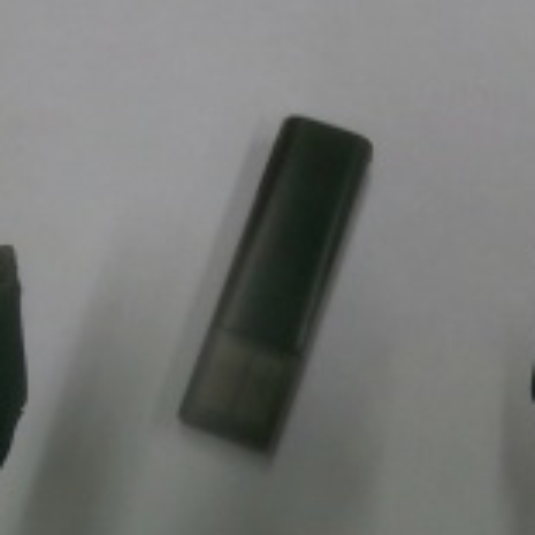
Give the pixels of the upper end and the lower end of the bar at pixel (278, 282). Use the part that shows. (327, 123) and (228, 441)
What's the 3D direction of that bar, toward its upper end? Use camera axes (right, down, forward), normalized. [0.28, -0.88, 0.37]
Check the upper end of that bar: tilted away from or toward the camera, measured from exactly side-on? Away.
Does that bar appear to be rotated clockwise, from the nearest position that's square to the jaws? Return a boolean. True
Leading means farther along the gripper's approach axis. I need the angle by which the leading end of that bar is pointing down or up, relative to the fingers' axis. 49° up.
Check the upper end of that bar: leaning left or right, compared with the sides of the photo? Right.
